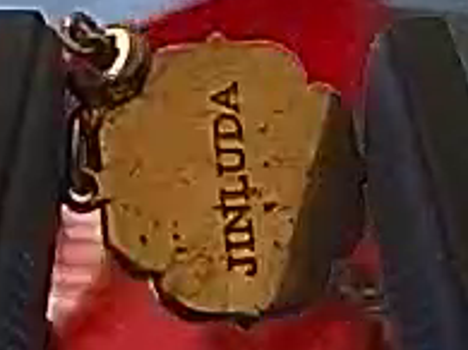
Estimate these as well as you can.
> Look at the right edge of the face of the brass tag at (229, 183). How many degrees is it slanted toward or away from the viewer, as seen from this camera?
Toward by 2 deg
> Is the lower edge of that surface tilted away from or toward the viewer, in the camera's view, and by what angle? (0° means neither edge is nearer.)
Toward by 19 deg
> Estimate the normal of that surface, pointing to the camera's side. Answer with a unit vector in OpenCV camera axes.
(-0.02, -0.34, -0.94)
